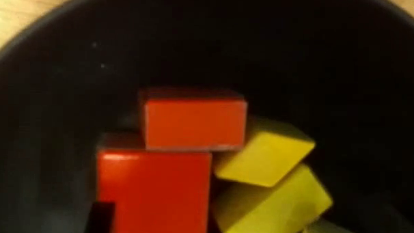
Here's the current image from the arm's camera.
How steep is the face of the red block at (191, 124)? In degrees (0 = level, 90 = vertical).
6 degrees
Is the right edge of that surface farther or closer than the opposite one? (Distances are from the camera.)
farther
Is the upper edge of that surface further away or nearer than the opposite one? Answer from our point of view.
nearer
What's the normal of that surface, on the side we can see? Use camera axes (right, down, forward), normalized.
x=0.23, y=0.25, z=-0.94
